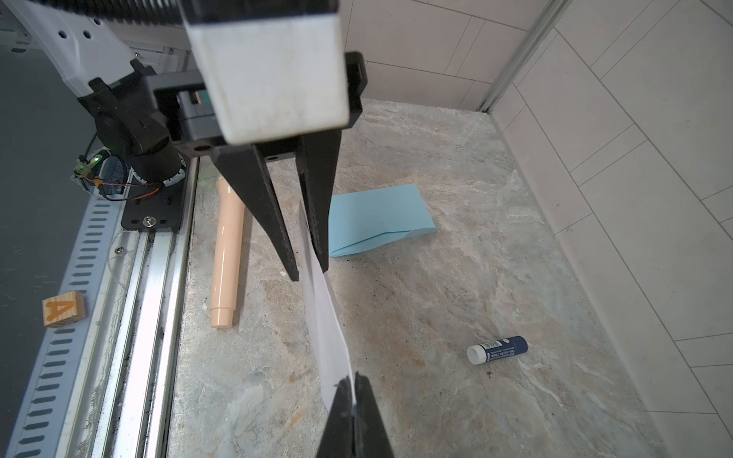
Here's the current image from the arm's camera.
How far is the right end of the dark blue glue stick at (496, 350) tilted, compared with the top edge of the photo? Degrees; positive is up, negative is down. 13
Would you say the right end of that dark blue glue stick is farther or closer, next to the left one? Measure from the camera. farther
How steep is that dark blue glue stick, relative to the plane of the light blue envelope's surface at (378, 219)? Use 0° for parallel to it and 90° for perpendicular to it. 2 degrees
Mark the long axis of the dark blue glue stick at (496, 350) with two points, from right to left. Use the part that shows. (526, 343) and (467, 357)
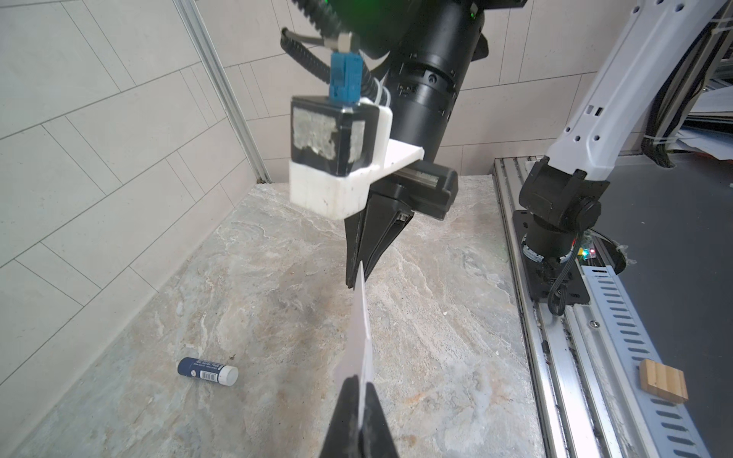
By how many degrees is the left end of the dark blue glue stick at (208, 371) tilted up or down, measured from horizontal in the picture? up by 13 degrees
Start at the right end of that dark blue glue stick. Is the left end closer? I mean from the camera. no
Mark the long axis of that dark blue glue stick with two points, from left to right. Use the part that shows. (178, 364) and (237, 377)
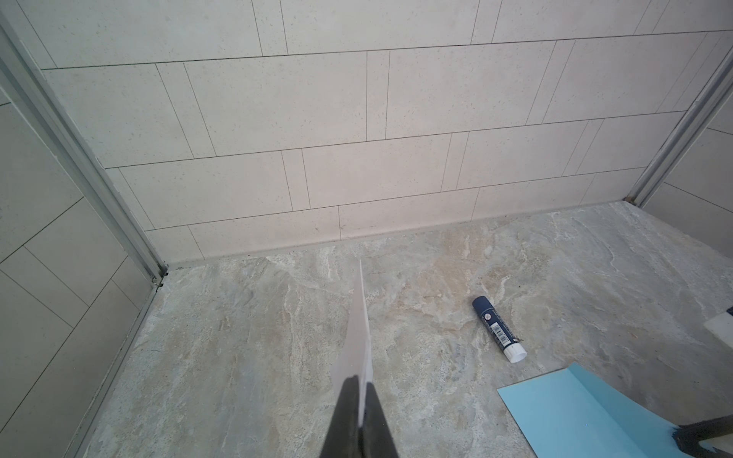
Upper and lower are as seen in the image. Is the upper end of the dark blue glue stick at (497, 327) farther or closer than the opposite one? farther
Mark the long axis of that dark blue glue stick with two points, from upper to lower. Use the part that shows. (476, 298) and (520, 360)
